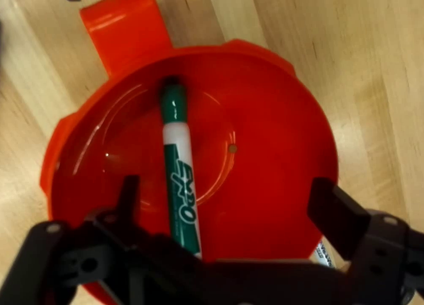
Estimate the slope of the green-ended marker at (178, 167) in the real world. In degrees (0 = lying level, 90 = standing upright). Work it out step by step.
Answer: Ends: upper (170, 78); lower (186, 258)
Axis, lower to upper (right, down, forward): [-0.09, -1.00, 0.03]
Up: [0.31, 0.30, -0.90]
Result: 20 deg
